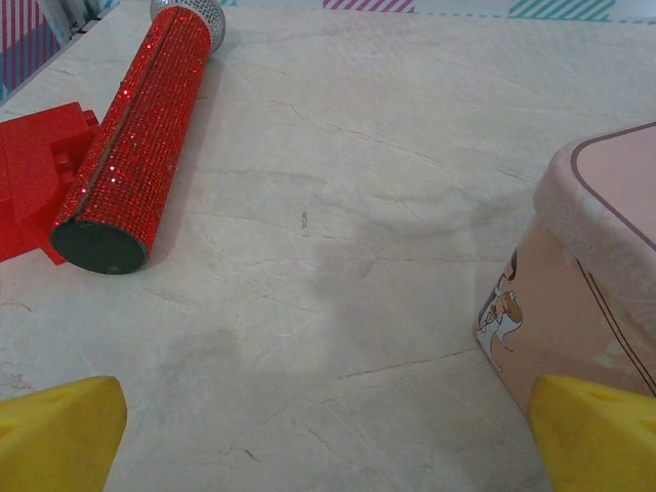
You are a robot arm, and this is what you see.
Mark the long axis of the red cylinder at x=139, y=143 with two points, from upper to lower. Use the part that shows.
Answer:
x=186, y=8 and x=94, y=271
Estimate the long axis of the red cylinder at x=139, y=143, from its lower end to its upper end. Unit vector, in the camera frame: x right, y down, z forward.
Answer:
x=-0.04, y=-0.81, z=0.58
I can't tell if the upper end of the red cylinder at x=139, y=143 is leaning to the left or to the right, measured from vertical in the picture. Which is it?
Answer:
To the right.
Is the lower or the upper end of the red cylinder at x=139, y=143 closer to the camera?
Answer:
The lower end.
